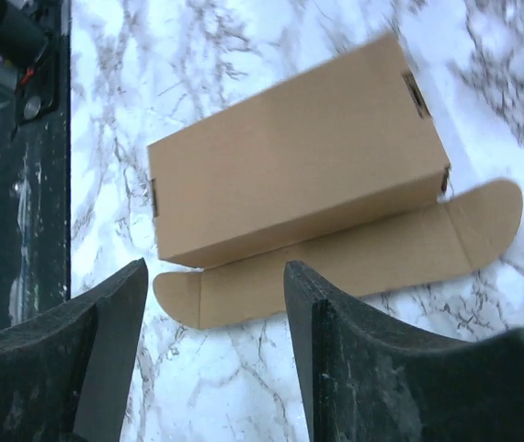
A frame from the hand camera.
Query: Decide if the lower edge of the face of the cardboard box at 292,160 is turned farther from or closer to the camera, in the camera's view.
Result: Closer
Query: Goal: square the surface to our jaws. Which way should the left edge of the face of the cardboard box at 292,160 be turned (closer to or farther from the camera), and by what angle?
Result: Turn it closer to the camera by 27 degrees
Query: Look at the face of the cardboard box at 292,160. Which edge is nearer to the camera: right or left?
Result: Right
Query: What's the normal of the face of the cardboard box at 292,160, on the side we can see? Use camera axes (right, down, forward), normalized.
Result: [-0.37, -0.23, -0.90]
